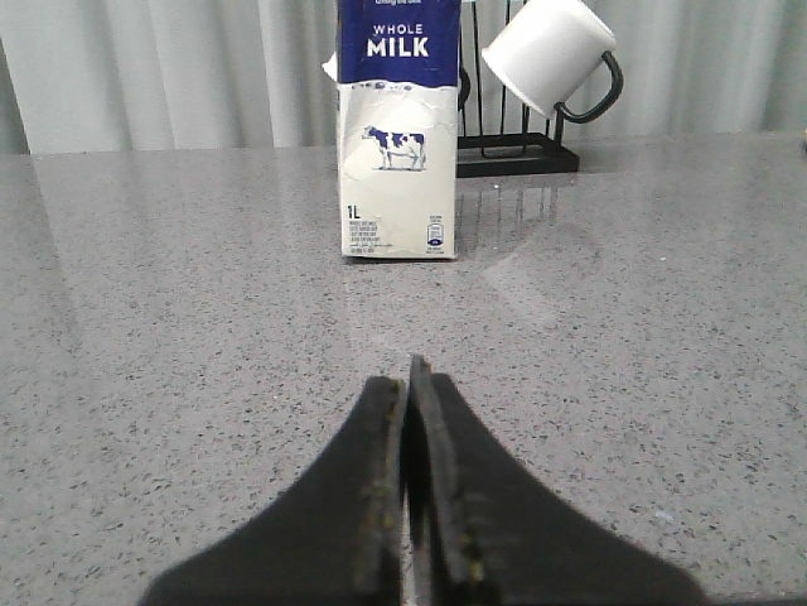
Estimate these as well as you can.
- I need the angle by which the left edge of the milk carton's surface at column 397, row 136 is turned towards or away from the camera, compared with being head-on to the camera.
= 3 deg away from the camera
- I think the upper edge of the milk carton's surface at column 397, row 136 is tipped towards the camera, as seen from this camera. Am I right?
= yes
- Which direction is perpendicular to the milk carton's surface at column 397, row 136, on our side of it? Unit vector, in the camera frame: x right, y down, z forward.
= [-0.04, 0.42, -0.90]
